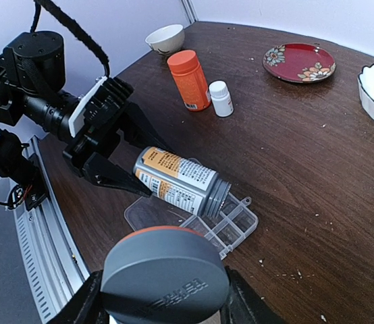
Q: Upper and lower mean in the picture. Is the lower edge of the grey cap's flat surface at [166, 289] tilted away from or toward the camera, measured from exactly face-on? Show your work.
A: Normal (right, down, forward): x=0.18, y=0.25, z=-0.95
Result: away from the camera
